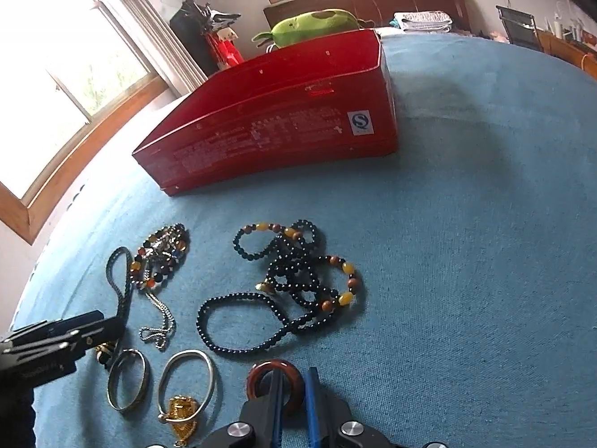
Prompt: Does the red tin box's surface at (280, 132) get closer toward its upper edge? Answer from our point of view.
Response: yes

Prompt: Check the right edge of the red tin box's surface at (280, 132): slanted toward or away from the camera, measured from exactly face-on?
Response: toward

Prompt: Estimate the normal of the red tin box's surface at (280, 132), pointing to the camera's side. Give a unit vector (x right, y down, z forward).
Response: x=-0.21, y=0.74, z=-0.64

